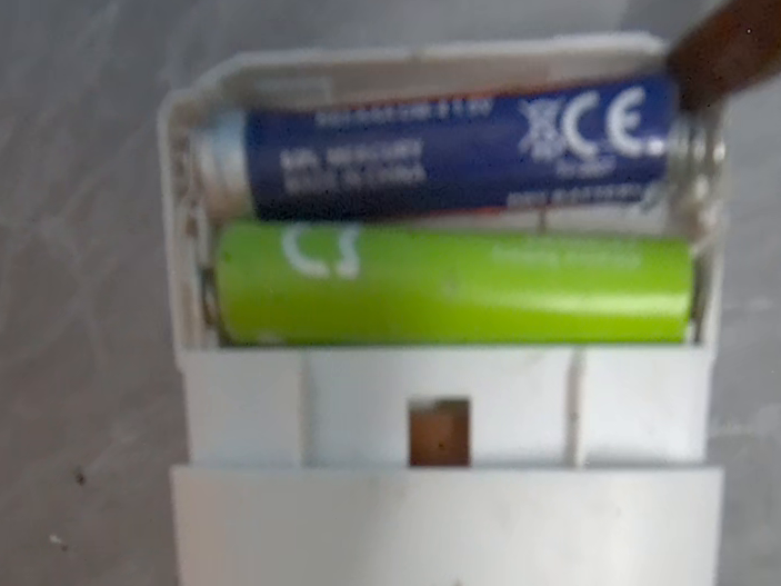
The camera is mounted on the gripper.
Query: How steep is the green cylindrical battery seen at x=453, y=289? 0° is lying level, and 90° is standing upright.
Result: 13°
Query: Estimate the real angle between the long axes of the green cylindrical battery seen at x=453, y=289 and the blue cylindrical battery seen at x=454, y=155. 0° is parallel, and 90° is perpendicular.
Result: 6°
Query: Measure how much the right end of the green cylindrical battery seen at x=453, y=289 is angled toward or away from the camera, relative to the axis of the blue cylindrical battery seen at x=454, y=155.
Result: Away from the camera by 3°
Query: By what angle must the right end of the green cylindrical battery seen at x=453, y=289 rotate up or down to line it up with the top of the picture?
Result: Turn it up by 1°
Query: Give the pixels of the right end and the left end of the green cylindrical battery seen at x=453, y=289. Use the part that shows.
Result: x=693, y=293 and x=213, y=285
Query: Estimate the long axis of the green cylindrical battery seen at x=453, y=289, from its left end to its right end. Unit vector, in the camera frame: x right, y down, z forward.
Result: [0.99, 0.00, -0.11]
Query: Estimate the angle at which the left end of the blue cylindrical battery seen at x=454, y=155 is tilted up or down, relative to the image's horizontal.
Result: Down by 6°
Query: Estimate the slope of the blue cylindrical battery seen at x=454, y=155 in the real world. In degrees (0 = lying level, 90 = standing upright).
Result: 10°
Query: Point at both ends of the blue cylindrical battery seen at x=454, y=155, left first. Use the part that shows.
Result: x=197, y=181 and x=718, y=130
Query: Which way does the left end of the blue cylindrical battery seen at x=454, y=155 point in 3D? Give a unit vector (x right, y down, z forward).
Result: [-0.98, 0.08, 0.16]
